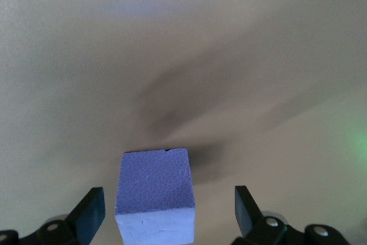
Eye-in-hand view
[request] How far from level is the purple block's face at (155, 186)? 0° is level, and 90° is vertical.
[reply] 89°
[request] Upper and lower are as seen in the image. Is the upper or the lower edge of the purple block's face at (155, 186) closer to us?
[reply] The lower edge
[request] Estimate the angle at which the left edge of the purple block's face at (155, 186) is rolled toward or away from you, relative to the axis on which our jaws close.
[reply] 1° toward me
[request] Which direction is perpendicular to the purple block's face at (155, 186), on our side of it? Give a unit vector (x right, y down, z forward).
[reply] [0.01, -0.80, -0.60]
